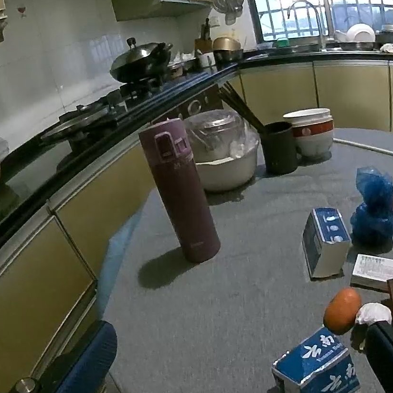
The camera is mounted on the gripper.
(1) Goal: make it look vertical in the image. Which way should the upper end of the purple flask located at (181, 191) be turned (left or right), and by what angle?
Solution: Turn it right by 20 degrees
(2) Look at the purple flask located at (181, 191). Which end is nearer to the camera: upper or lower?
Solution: The upper end
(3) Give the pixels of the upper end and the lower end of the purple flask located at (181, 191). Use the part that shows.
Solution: (157, 121) and (206, 260)
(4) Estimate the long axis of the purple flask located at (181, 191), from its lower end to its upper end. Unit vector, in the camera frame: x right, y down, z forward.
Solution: [-0.28, -0.83, -0.49]
